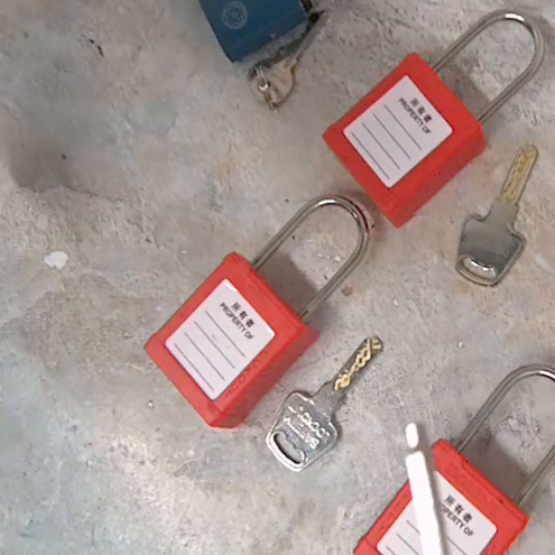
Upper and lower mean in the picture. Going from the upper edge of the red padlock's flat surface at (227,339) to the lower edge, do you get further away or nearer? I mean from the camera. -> nearer
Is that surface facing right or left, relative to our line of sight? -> left
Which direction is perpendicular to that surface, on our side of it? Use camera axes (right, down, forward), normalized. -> [-0.34, -0.22, -0.92]
